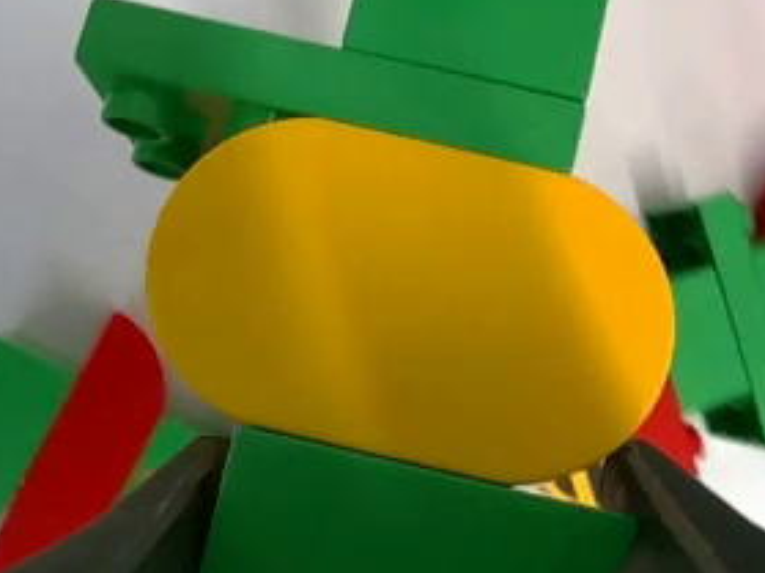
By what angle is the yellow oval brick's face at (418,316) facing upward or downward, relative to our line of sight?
10 degrees up

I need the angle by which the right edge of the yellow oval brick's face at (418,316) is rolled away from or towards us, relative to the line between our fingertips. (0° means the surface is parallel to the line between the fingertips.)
2 degrees away

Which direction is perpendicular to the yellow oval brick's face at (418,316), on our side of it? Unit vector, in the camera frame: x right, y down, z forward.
[-0.01, -0.20, -0.98]

